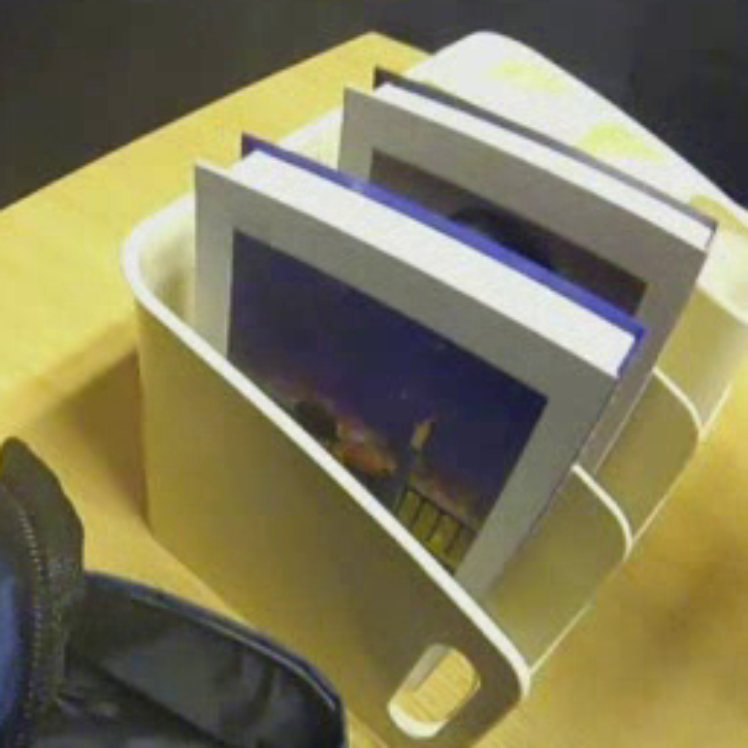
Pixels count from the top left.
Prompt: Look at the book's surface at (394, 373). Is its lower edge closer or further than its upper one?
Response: Further.

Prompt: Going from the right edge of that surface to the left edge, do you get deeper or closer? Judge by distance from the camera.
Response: Deeper.

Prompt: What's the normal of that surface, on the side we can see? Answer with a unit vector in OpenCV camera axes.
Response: (-0.53, 0.53, -0.66)

